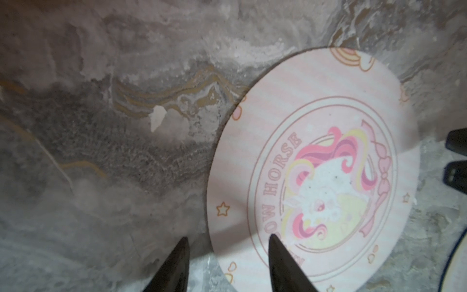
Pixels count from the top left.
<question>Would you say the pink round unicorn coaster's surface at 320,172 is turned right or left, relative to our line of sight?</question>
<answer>right</answer>
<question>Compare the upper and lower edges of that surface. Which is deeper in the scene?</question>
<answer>lower</answer>
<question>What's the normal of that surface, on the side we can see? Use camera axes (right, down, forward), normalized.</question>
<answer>x=0.26, y=0.14, z=-0.95</answer>
